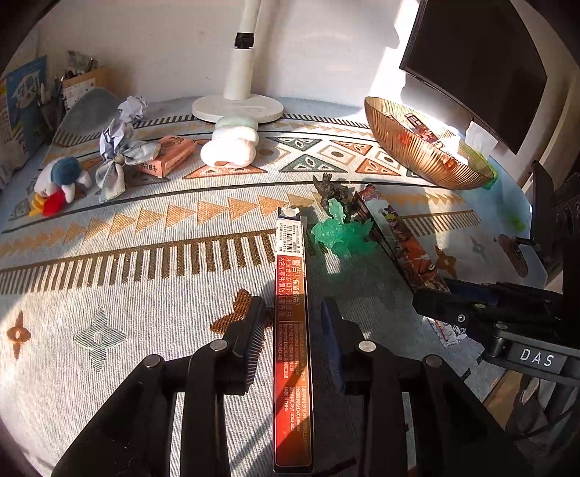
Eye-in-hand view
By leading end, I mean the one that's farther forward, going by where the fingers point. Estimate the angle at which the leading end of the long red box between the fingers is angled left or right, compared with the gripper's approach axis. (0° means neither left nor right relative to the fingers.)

1 degree left.

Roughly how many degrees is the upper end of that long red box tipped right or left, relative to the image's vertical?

1 degree left.

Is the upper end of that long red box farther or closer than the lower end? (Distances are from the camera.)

Farther.

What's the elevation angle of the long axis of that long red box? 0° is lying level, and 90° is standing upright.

4 degrees.

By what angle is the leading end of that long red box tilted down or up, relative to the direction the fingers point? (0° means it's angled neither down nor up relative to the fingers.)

32 degrees up.

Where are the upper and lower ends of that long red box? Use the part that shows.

(289,209) and (293,472)

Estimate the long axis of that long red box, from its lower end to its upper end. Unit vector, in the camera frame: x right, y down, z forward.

x=-0.01, y=-0.71, z=0.70

